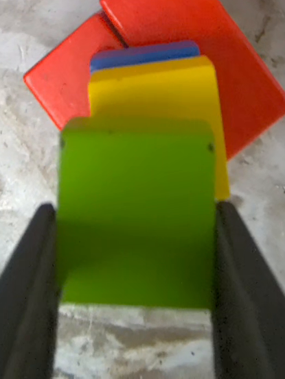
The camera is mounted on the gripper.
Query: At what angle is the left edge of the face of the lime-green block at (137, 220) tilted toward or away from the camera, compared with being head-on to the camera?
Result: Away from the camera by 3 deg
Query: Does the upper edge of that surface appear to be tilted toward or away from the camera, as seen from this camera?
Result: Toward the camera
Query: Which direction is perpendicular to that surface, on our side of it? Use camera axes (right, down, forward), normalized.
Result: x=-0.04, y=0.35, z=-0.93
